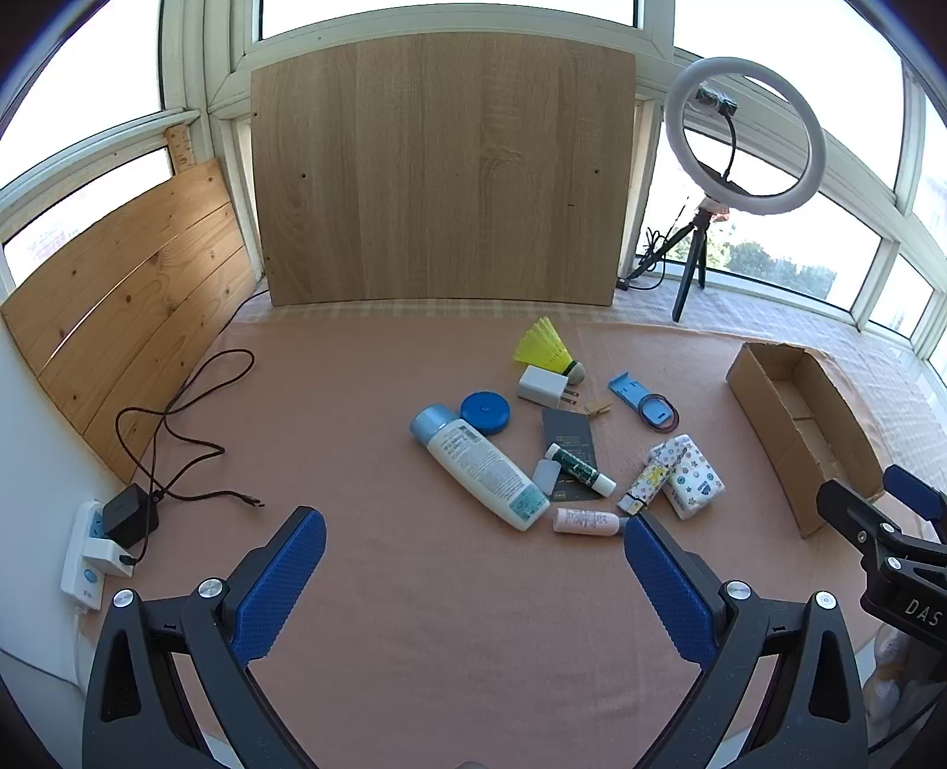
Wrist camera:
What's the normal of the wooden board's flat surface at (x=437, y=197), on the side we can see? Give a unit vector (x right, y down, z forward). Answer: x=-0.01, y=0.55, z=-0.83
